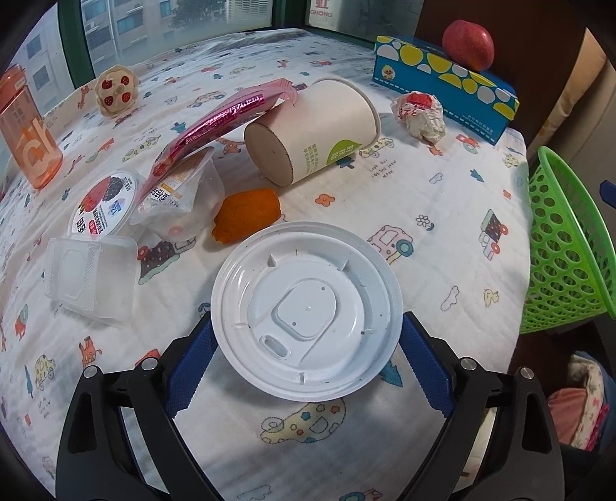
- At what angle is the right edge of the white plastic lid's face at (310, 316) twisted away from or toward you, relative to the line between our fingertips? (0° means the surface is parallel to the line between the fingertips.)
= away by 1 deg
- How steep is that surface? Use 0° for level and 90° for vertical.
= 2 deg
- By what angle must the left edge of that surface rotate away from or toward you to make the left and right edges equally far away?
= turn it away from me by 2 deg
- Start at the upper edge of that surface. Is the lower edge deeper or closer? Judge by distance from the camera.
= closer
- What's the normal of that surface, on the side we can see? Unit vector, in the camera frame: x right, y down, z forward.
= (0.03, -0.51, -0.86)
